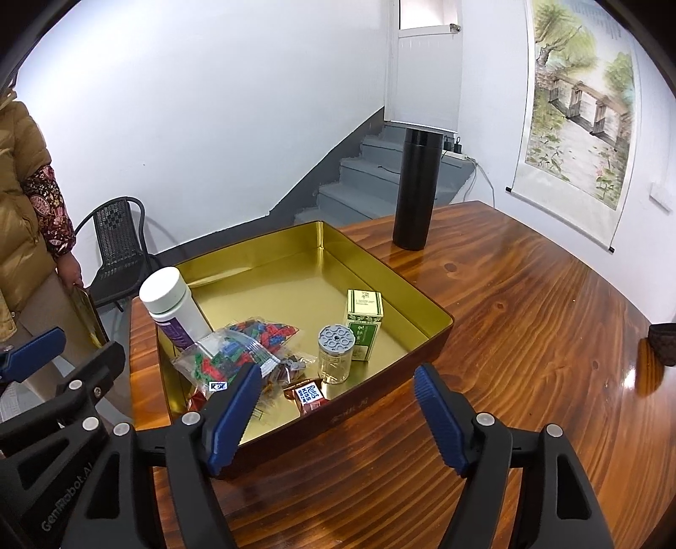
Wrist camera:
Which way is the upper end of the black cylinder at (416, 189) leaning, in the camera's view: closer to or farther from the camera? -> Closer.
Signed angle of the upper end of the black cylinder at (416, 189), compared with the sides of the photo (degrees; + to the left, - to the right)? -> -7
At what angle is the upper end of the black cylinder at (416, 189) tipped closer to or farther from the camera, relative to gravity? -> Farther by 1°.
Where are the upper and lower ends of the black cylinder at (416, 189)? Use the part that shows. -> (422, 130) and (408, 249)
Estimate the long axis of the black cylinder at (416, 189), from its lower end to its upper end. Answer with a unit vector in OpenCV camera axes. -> (0.00, -0.83, -0.56)
